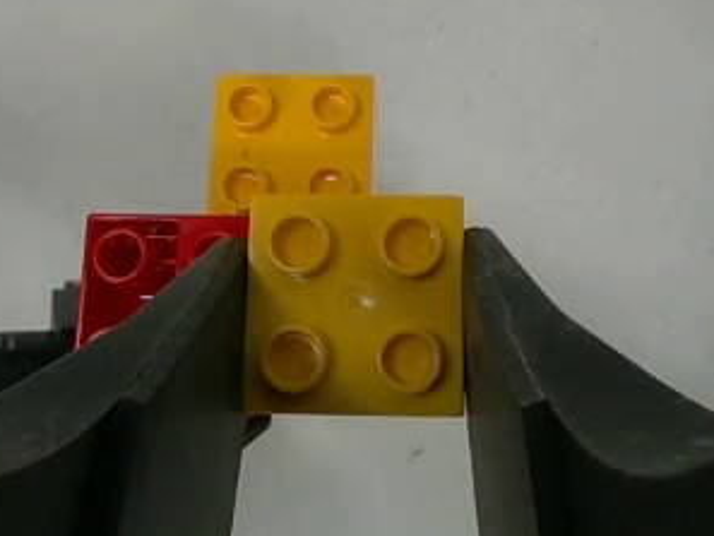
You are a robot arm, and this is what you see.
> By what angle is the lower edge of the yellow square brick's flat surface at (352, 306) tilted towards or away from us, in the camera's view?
4° towards us
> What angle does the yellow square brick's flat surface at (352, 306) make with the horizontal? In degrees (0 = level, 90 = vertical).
30°
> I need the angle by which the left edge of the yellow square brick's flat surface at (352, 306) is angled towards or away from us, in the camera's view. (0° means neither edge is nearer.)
4° away from us
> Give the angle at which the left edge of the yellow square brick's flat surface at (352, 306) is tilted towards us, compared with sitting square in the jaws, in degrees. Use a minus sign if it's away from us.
-1
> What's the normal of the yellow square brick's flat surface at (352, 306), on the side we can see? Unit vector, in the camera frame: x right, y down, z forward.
x=-0.07, y=-0.10, z=-0.99
